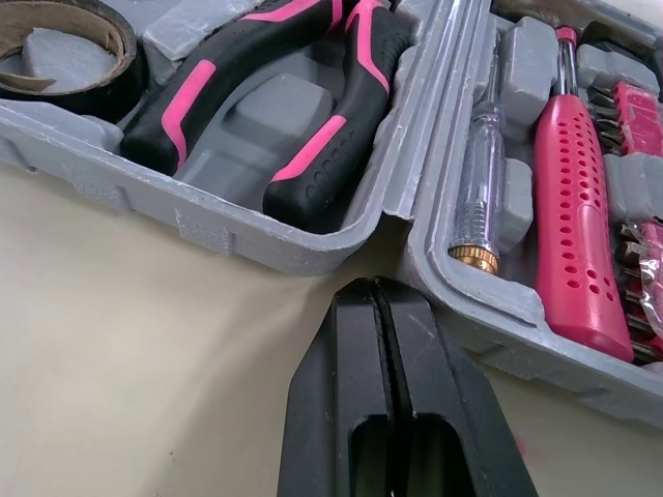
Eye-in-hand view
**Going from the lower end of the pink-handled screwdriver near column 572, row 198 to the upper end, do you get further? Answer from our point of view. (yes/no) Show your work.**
Ends: upper column 559, row 28; lower column 582, row 360
Axis, lower to upper (right, down, forward): (0.29, -0.77, 0.57)
Result: Yes.

